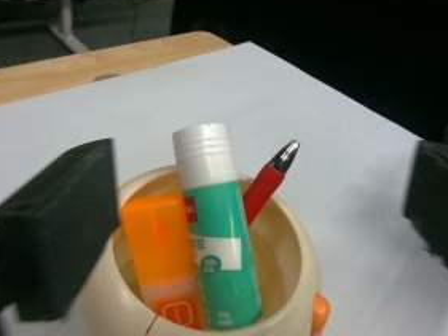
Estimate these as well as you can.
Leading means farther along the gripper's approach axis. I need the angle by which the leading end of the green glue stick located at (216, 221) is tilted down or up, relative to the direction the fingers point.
65° up.

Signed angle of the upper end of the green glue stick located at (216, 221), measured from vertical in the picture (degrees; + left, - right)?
10

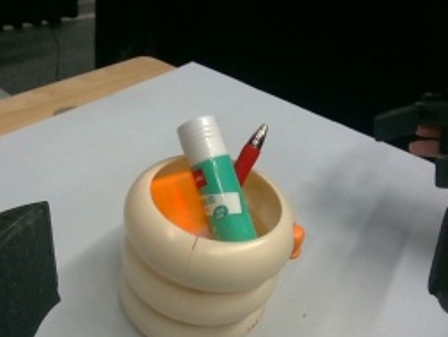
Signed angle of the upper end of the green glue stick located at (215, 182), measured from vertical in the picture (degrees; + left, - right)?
18

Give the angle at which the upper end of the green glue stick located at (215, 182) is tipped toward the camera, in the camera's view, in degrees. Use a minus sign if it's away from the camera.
-6

